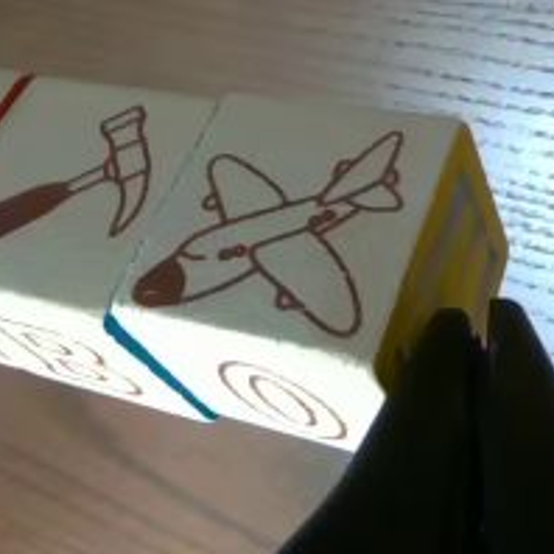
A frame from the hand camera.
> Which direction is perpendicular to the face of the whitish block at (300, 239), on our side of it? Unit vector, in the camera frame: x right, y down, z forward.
x=-0.33, y=-0.48, z=-0.81
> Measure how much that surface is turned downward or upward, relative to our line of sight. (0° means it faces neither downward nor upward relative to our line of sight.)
32° up.
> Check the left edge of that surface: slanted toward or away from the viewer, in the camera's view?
Away.
